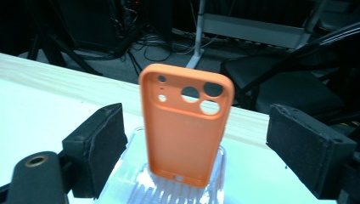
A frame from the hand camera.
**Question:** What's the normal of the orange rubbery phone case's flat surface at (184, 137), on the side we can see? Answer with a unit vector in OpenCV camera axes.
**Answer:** [-0.26, 0.59, -0.77]

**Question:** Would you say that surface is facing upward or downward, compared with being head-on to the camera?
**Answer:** Down

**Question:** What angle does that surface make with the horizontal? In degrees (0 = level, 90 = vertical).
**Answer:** 84 degrees

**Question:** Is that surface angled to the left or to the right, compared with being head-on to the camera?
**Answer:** Left

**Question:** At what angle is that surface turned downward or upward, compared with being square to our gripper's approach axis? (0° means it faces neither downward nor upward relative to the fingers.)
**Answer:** 20 degrees down

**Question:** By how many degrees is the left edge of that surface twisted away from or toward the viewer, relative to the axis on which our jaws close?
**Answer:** 15 degrees away

